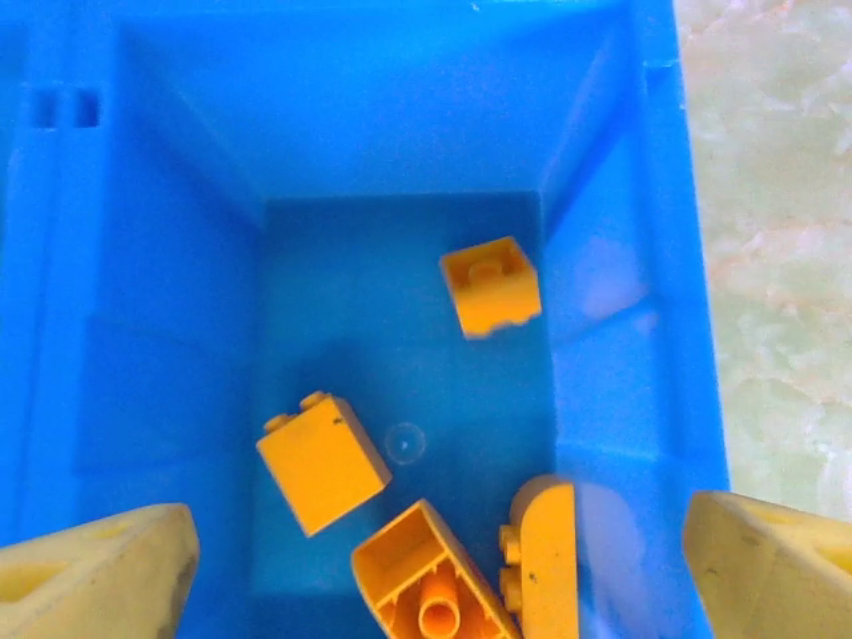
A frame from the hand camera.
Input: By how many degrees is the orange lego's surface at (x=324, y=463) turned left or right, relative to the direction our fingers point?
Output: 0 deg
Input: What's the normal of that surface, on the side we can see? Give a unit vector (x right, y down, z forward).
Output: [-0.02, -0.17, -0.98]
